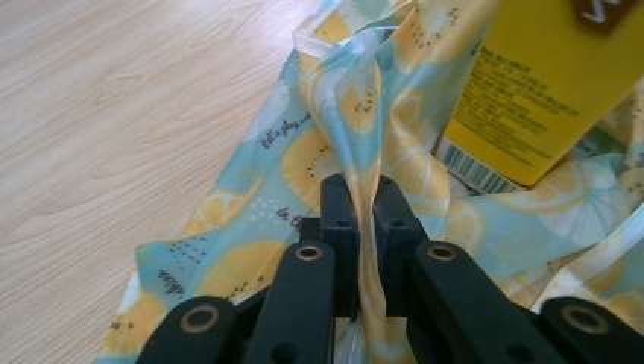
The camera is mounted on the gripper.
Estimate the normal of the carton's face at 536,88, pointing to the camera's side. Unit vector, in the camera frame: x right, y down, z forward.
[-0.66, 0.66, -0.35]

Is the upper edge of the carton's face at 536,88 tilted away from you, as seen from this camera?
Nope

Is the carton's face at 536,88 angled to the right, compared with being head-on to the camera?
Nope

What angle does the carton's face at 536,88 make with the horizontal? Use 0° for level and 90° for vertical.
87 degrees

